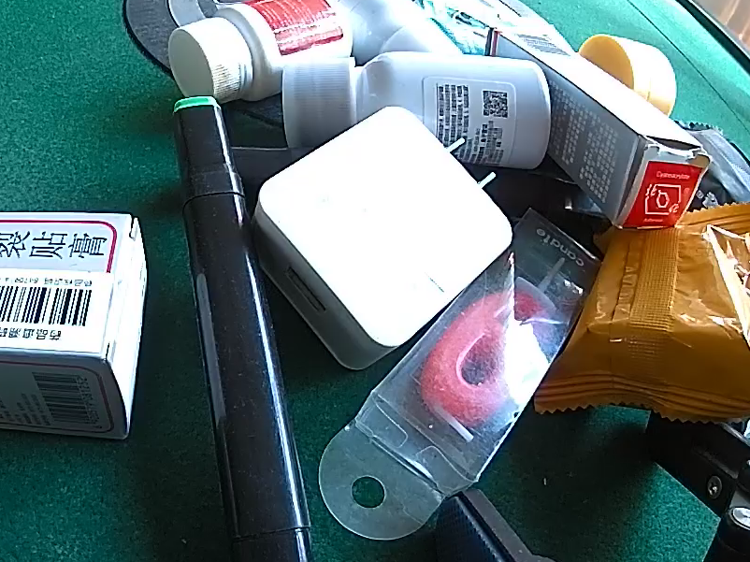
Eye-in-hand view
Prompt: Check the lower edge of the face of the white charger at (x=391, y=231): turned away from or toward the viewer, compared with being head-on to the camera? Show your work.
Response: Normal (right, down, forward): x=0.35, y=-0.35, z=-0.87
Result: Toward

